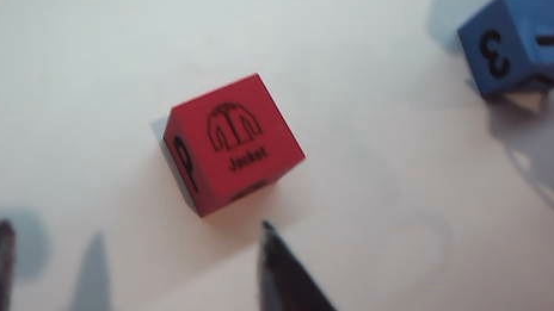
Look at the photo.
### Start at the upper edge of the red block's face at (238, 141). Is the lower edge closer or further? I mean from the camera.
Closer.

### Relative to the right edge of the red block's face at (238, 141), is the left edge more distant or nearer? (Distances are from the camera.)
Nearer.

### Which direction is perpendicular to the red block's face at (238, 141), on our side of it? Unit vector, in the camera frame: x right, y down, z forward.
[0.27, -0.26, -0.93]

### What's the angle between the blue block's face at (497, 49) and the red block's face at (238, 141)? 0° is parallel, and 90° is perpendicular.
89°.

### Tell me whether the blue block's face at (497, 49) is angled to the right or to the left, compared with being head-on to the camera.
Left.

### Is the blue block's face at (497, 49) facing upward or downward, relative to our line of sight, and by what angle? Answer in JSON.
{"direction": "down", "degrees": 3}

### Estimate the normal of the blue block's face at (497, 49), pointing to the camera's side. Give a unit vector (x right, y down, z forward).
[-0.96, 0.07, -0.29]

